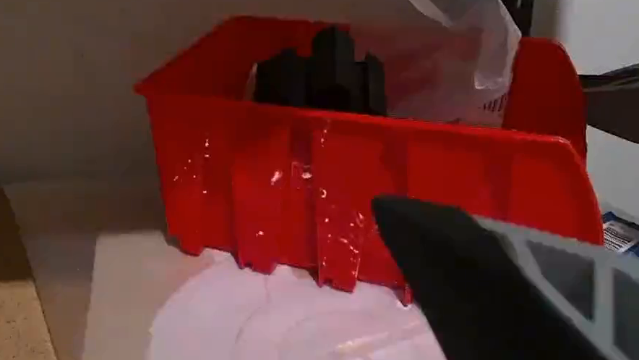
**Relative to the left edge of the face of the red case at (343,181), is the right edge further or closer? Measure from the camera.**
closer

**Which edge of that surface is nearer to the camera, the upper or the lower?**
upper

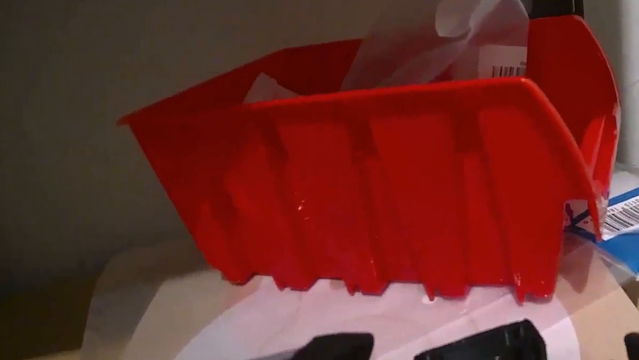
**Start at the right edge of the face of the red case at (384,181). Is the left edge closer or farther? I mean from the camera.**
farther

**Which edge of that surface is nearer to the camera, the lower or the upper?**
upper

